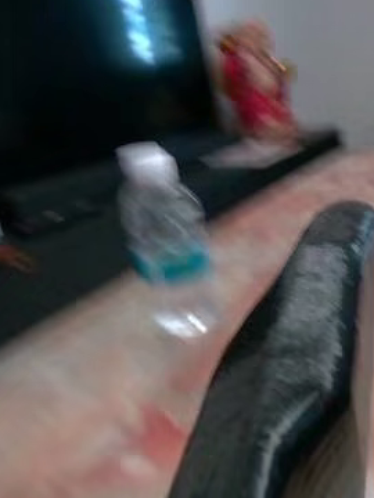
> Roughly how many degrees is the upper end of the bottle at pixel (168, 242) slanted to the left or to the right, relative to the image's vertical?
left by 15°
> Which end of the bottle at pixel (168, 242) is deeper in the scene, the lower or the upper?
lower
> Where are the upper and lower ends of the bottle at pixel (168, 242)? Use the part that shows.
(142, 143) and (194, 337)
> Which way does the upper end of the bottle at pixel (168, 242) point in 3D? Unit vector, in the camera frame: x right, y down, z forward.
(-0.23, -0.96, -0.18)
